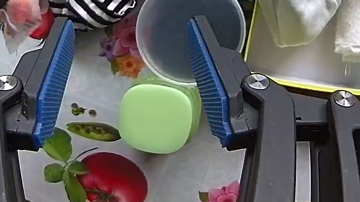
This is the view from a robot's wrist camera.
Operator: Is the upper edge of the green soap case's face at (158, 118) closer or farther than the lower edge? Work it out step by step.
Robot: Normal (right, down, forward): (-0.14, 0.17, -0.98)
Result: Closer
